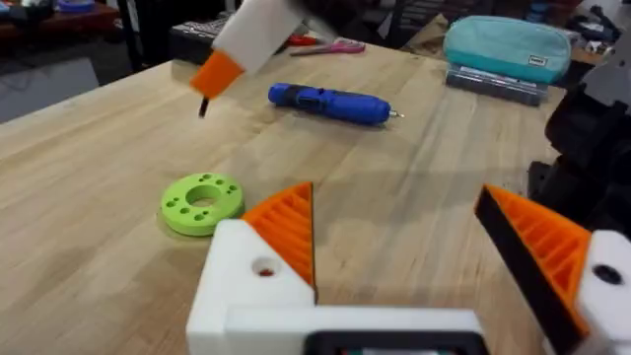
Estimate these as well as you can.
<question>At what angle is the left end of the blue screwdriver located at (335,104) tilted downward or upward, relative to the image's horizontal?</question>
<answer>11 degrees upward</answer>
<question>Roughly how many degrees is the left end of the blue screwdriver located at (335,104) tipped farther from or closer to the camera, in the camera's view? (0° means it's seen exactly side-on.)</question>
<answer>13 degrees farther from the camera</answer>
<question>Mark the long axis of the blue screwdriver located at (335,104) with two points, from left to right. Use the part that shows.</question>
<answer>(268,91) and (402,117)</answer>
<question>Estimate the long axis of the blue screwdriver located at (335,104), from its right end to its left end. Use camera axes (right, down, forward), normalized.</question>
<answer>(-0.95, -0.24, 0.22)</answer>
